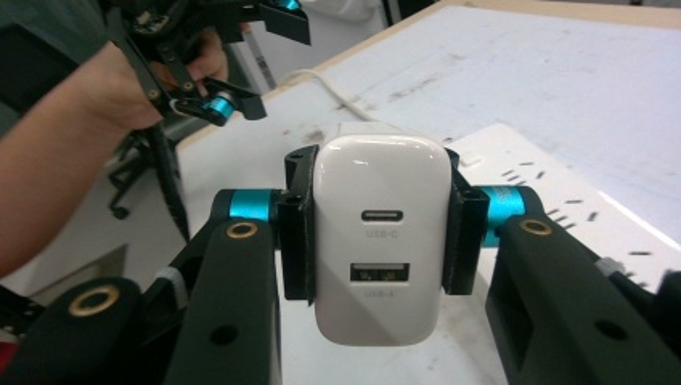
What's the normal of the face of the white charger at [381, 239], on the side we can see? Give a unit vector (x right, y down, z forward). [-0.04, 0.21, -0.98]
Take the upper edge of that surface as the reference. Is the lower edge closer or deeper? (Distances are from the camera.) deeper
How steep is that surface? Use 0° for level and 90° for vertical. 62°
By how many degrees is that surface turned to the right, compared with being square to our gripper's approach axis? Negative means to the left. -3
